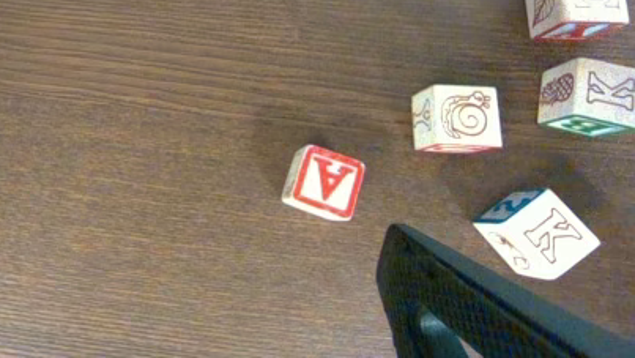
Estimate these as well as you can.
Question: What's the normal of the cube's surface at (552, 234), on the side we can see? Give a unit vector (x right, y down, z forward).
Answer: [0.20, -0.07, -0.98]

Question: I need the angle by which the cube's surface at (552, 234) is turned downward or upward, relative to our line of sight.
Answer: 1° upward.

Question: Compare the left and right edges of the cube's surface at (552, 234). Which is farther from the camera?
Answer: The right edge.

